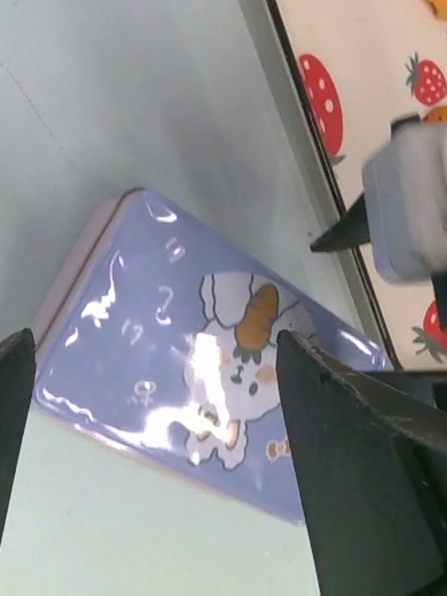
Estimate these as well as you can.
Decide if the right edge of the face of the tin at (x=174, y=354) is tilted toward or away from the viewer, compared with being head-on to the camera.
Away from the viewer.
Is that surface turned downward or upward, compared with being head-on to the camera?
Downward.
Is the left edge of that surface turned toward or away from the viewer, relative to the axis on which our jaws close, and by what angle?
Toward the viewer by 23 degrees.
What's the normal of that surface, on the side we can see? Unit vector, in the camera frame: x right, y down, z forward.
[0.50, 0.10, -0.86]
